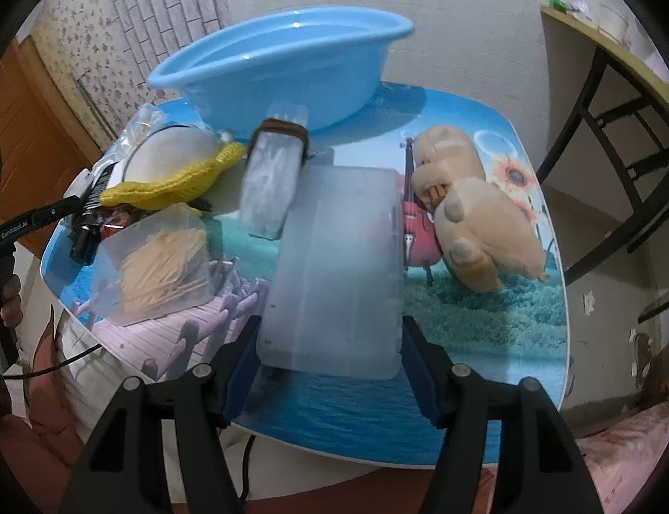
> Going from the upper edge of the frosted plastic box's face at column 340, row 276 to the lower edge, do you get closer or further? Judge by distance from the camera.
Closer
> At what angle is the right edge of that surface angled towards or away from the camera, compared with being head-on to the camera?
Towards the camera by 1°
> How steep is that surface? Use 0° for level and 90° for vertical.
2°
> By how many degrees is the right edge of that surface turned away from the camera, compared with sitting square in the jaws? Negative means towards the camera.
-3
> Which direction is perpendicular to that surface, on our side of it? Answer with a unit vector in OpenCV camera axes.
[-0.04, -0.48, -0.88]
